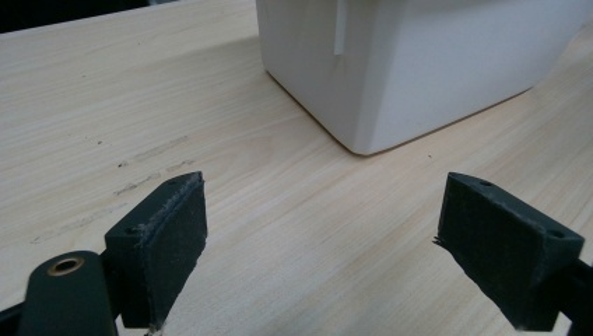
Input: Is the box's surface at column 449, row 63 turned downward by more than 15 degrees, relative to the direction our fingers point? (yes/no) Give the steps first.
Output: Normal (right, down, forward): (0.42, 0.65, -0.63)
Fingers: (0.00, -0.30, 0.95)
Result: yes
